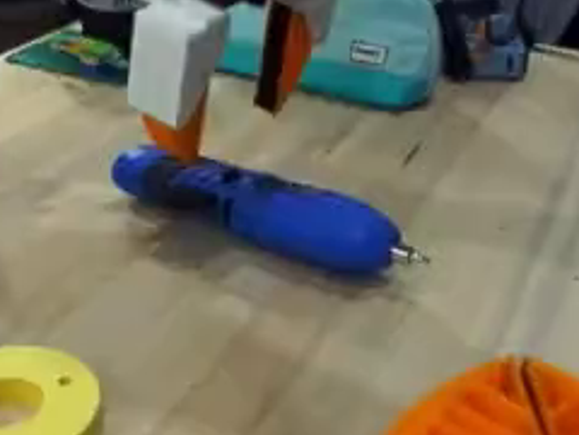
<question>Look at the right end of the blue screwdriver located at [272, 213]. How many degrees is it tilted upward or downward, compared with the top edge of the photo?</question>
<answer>down by 18 deg</answer>
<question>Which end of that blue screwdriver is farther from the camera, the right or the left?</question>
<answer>left</answer>
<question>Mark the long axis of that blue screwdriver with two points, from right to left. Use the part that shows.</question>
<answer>[427, 262] and [113, 162]</answer>
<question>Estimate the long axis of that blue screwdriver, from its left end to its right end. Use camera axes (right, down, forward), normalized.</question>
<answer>[0.84, 0.26, -0.47]</answer>
